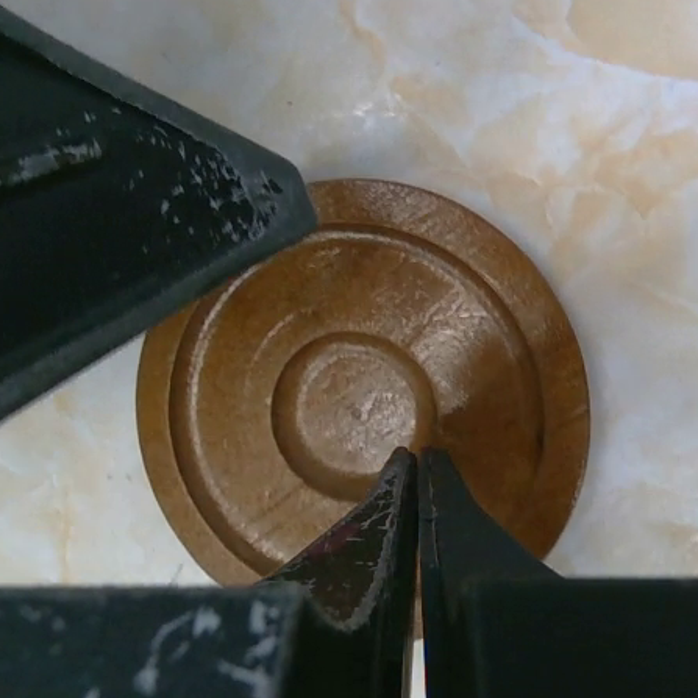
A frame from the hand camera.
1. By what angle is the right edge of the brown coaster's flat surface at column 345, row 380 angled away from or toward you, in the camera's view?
16 degrees toward me
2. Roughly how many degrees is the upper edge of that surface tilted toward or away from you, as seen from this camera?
6 degrees toward me
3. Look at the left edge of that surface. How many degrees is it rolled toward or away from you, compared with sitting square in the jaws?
9 degrees away from me
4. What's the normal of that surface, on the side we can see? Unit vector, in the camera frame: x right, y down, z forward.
x=-0.28, y=0.06, z=-0.96
